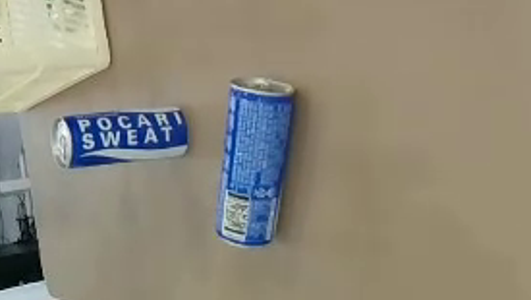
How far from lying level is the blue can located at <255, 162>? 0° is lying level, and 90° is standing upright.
2°

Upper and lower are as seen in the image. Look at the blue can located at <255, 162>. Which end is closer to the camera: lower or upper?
Upper

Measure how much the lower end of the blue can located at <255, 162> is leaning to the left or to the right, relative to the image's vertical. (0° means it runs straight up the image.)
8° left

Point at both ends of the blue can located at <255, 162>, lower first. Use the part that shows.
<242, 246> and <266, 78>

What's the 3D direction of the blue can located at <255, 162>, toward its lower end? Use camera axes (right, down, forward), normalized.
(-0.15, 0.95, 0.28)

